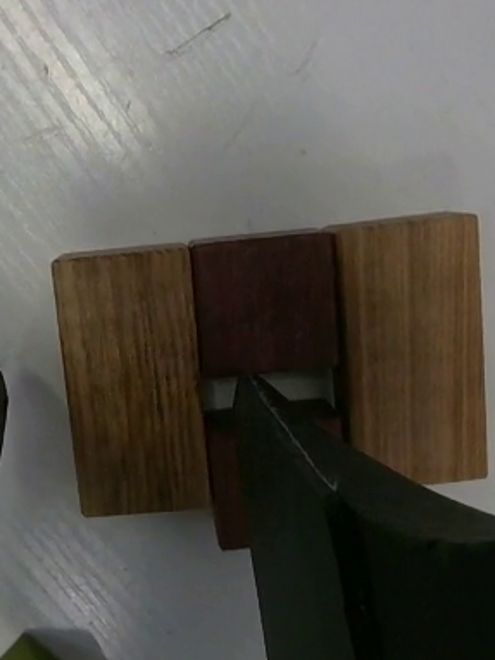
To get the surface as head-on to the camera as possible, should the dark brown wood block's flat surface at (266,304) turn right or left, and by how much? Turn it left by 10°.
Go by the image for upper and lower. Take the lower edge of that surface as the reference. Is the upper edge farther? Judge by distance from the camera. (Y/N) N
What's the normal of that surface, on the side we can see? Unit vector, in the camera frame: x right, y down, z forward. (0.14, 0.21, -0.97)
